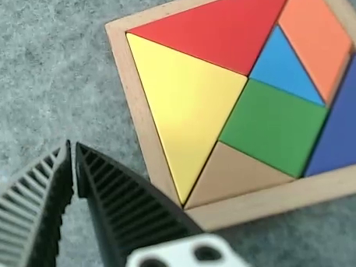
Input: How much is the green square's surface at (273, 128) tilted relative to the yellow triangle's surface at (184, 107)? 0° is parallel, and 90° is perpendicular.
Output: 1 degree.
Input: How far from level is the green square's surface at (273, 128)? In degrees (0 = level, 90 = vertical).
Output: 1 degree.
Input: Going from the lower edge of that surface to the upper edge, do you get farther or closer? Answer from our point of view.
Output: Farther.
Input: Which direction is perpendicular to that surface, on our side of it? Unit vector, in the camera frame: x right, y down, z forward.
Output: x=-0.02, y=-0.32, z=-0.95
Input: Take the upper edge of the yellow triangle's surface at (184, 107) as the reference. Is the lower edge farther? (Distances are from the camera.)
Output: No.
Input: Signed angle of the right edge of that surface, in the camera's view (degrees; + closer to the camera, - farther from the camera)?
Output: 2
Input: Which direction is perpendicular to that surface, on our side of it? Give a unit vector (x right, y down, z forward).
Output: x=-0.04, y=-0.31, z=-0.95
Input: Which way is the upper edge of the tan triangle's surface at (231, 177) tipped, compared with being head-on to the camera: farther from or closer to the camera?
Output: Farther.
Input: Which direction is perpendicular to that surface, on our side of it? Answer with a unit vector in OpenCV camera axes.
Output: x=-0.03, y=-0.30, z=-0.95
